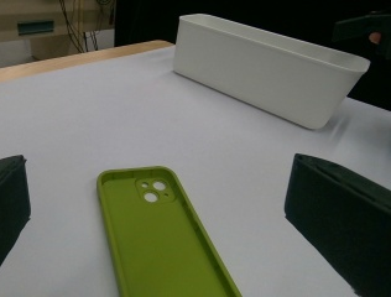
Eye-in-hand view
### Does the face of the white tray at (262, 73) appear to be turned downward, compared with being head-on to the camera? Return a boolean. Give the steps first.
Normal (right, down, forward): x=-0.51, y=0.43, z=-0.75
Result: true

